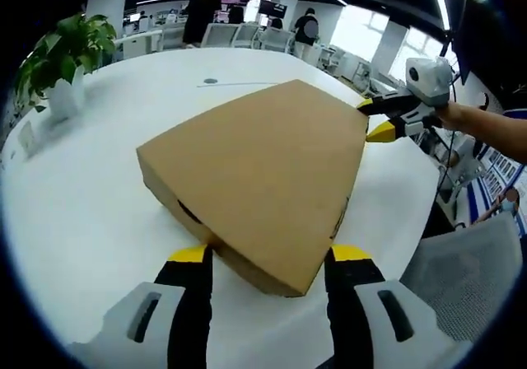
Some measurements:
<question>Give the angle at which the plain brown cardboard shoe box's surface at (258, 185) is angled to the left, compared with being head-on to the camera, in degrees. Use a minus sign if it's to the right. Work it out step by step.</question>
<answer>Normal (right, down, forward): [0.18, -0.57, -0.80]
Result: -11</answer>
